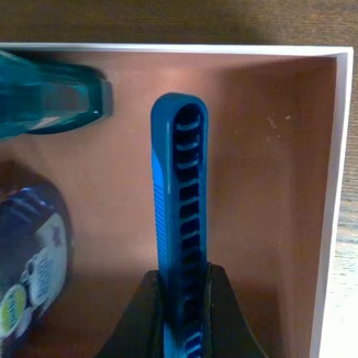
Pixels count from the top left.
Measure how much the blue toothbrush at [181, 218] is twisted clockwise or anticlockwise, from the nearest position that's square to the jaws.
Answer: Anticlockwise by 2°
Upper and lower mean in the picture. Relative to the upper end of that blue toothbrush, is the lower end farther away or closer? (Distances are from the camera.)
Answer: Farther away
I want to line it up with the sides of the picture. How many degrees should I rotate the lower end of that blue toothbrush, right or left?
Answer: Turn it left by 1°
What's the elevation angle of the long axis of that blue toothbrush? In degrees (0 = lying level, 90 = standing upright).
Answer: 3°
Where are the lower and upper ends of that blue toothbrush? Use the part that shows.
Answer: [184, 357] and [178, 93]
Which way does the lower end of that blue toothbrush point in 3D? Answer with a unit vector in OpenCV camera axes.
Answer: (0.02, 0.97, 0.24)
